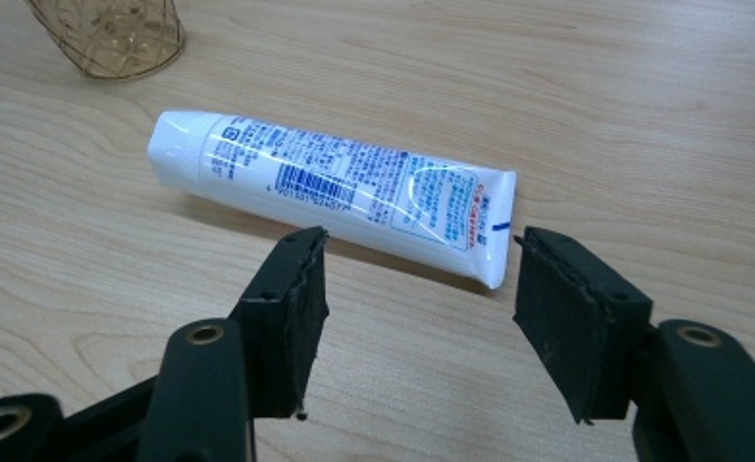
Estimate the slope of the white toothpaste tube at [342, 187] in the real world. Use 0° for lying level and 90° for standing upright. 11°
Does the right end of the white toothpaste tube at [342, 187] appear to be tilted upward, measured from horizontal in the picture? nope
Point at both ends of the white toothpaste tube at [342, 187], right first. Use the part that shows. [515, 233] and [151, 137]
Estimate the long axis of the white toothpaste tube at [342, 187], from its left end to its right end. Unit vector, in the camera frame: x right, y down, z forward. (0.97, 0.26, -0.01)
